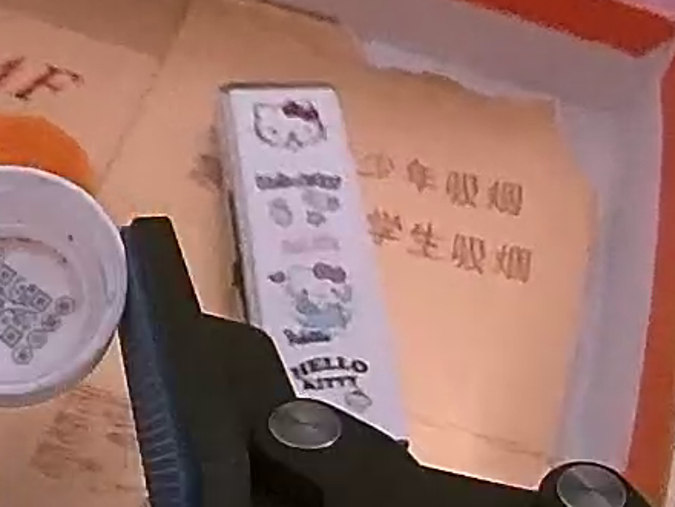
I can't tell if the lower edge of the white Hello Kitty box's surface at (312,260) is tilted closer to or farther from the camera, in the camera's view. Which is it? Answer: closer
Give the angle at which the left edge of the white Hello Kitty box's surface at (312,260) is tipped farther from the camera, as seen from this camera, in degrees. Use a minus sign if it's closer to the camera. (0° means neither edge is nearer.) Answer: -10
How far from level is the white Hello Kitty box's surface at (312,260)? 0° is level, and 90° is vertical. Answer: 3°
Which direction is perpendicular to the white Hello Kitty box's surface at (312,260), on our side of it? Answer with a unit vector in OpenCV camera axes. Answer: [0.18, -0.48, -0.86]
